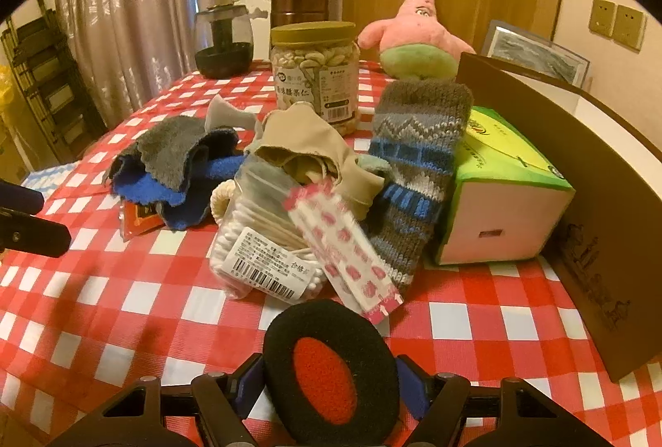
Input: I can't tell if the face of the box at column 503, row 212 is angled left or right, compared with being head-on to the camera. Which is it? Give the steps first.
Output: Normal (right, down, forward): [0.10, 0.66, -0.75]
Result: right
